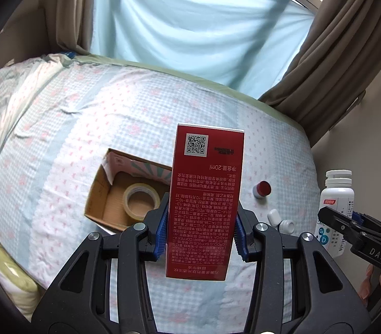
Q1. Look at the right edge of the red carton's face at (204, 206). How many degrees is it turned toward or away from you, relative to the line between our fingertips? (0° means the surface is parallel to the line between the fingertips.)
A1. 2 degrees away from me

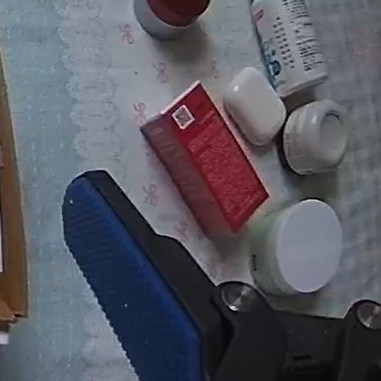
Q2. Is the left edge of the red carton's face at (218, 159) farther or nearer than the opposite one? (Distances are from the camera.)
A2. nearer

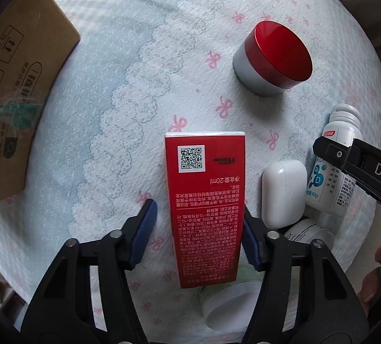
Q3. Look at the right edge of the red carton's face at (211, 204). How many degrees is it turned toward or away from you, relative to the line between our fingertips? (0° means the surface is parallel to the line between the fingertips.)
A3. 5 degrees away from me

